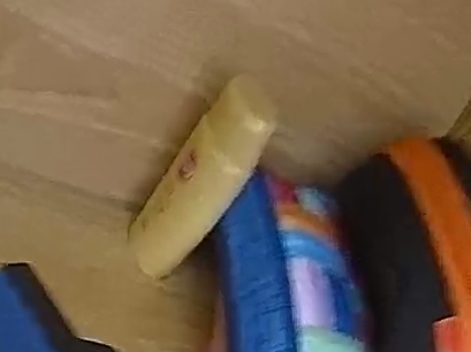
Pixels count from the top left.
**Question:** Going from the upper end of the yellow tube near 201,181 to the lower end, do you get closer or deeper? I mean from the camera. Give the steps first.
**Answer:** Ends: lower 138,270; upper 259,88
Axis, upper to lower (right, down, forward): (-0.53, 0.72, 0.46)
Result: Deeper.

